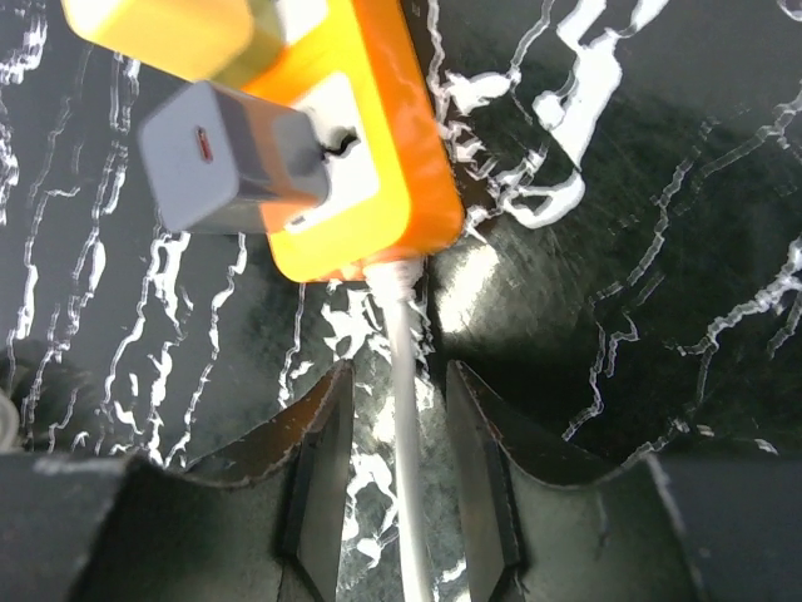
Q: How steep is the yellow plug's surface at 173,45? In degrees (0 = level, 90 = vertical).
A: 84 degrees.
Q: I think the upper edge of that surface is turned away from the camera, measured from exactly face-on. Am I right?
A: No.
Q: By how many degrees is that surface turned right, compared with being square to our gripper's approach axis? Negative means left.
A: 17
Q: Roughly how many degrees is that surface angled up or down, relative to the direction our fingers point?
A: Down by 30 degrees.
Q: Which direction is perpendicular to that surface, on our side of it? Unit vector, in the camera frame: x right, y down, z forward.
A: x=0.27, y=0.95, z=-0.18
